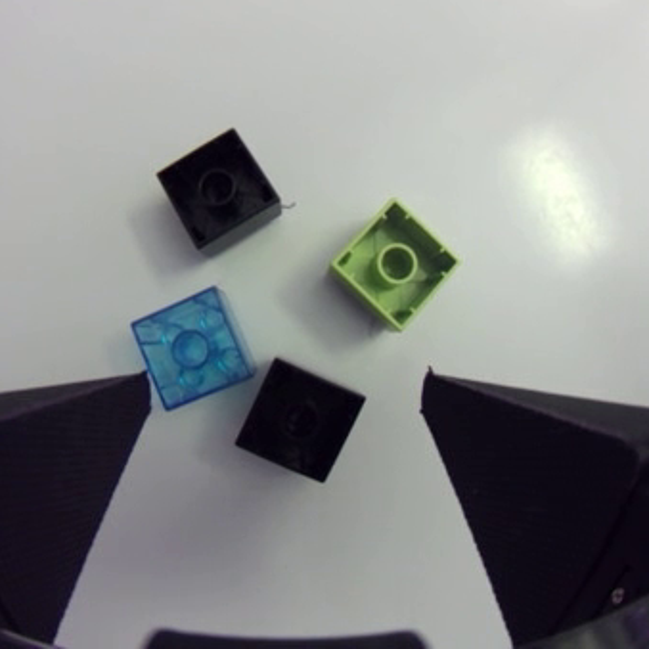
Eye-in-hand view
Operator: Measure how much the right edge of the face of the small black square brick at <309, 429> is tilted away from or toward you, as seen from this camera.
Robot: Away by 2°.
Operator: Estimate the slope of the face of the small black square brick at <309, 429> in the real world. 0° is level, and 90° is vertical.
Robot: 3°.
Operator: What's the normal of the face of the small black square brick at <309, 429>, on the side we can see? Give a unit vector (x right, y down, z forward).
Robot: x=0.07, y=-0.06, z=-1.00
